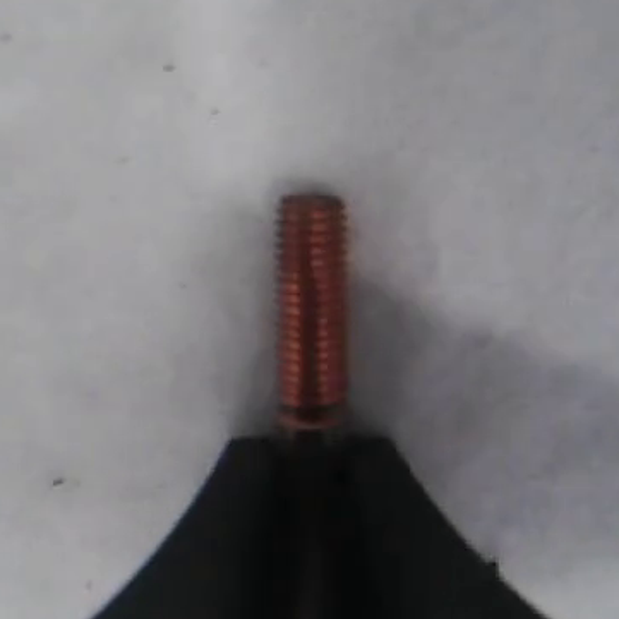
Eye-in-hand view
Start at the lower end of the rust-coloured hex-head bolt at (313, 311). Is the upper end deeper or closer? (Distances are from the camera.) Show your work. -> Ends: upper (310, 194); lower (315, 431)
Axis, lower to upper (right, down, forward): x=-0.02, y=-0.98, z=-0.19
Result: Closer
